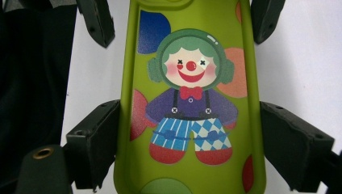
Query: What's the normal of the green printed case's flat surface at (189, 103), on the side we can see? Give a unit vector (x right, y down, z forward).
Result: x=0.01, y=-0.25, z=-0.97
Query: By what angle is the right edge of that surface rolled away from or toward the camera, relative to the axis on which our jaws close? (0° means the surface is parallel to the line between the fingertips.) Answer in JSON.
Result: {"direction": "none", "degrees": 0}
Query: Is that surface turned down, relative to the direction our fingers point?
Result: no
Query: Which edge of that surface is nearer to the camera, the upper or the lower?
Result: lower
